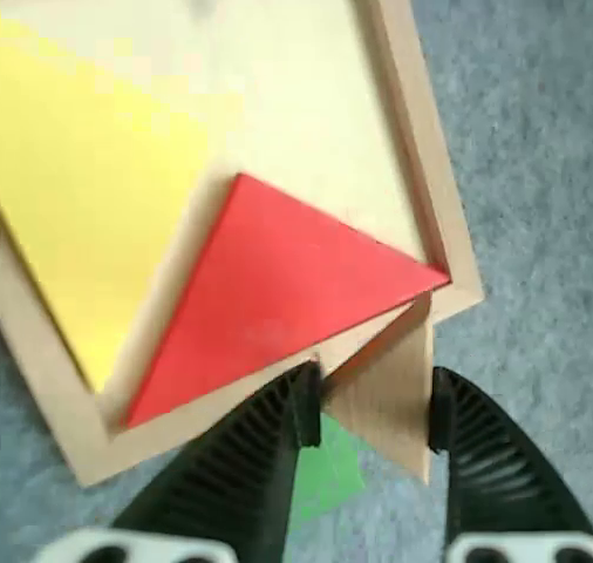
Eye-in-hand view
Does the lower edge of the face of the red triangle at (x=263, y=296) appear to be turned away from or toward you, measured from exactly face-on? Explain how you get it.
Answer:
Normal (right, down, forward): (0.25, 0.14, -0.96)
Result: away from me
